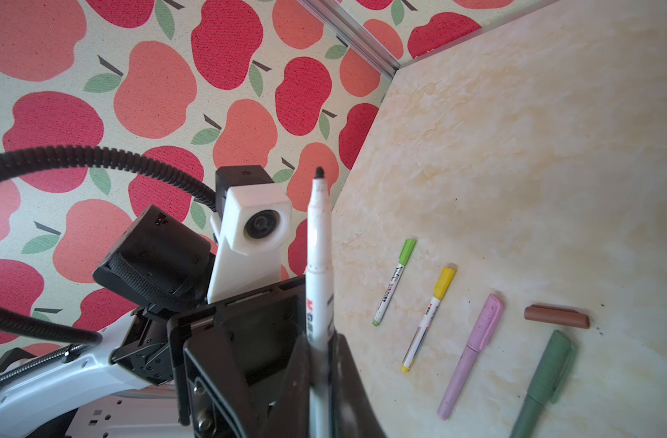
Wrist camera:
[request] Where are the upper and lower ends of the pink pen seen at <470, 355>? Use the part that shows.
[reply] <499, 297> and <440, 418>
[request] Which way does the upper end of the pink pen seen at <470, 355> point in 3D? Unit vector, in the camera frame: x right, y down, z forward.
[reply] x=0.42, y=-0.91, z=-0.08
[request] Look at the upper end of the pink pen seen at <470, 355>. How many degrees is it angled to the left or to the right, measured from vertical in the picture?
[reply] 26 degrees to the right
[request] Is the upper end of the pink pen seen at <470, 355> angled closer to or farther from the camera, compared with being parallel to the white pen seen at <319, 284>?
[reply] farther from the camera
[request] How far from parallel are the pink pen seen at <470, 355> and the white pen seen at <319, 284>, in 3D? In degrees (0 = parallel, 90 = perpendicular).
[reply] 25 degrees
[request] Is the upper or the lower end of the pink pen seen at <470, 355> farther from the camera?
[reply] the lower end
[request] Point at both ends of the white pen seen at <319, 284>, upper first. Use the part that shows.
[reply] <318, 167> and <320, 437>
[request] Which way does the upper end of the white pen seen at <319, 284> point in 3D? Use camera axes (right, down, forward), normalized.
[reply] x=0.00, y=-0.99, z=-0.11
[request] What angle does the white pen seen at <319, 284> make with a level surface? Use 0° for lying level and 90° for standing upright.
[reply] 25 degrees
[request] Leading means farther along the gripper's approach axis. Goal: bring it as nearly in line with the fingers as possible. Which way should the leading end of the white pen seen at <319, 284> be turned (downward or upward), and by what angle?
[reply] turn it 67 degrees downward
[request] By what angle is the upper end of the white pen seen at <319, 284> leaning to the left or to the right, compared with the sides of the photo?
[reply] 0 degrees
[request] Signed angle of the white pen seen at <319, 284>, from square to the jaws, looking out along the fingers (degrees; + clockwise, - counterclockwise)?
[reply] 0
